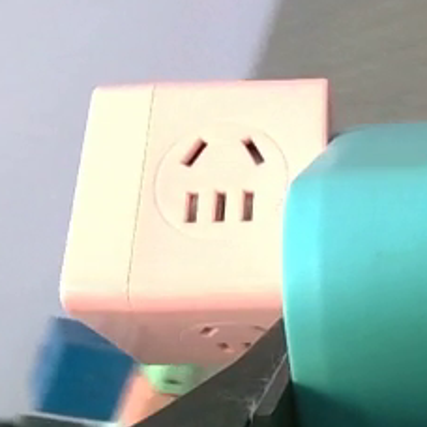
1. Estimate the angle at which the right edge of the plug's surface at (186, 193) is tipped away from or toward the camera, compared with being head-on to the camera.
18° toward
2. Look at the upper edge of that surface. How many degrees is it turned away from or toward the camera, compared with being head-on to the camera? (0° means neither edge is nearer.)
30° away
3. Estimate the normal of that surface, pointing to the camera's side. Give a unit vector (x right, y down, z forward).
x=-0.24, y=-0.46, z=-0.85
